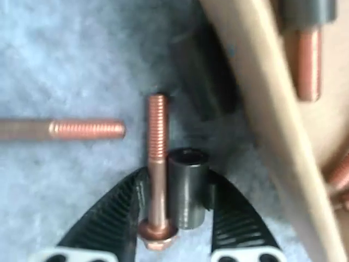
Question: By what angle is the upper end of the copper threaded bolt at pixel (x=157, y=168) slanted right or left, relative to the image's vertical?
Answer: 0 degrees.

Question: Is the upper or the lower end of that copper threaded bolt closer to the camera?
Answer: The upper end.

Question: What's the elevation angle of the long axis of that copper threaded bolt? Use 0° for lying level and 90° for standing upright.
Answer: 11 degrees.

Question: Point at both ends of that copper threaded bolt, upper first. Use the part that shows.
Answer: (x=158, y=94) and (x=157, y=250)

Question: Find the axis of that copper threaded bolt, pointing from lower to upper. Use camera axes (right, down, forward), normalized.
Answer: [0.02, -0.99, -0.15]

